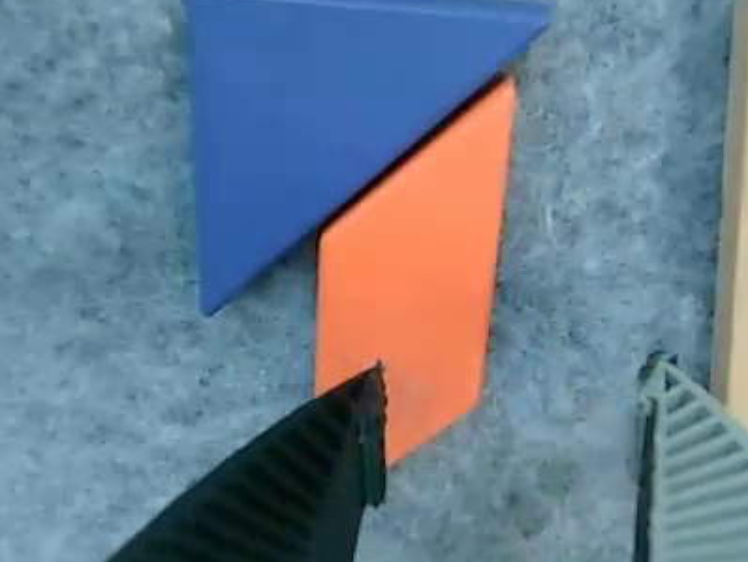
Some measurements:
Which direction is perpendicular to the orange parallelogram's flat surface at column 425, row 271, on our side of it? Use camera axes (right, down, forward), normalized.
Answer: [-0.10, 0.40, -0.91]
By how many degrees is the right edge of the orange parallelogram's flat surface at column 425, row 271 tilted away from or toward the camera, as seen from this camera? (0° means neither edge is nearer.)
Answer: 3 deg toward.
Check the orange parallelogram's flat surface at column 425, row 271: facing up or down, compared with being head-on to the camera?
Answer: Down.
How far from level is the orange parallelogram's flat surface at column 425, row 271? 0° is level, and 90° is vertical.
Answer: 1 deg.
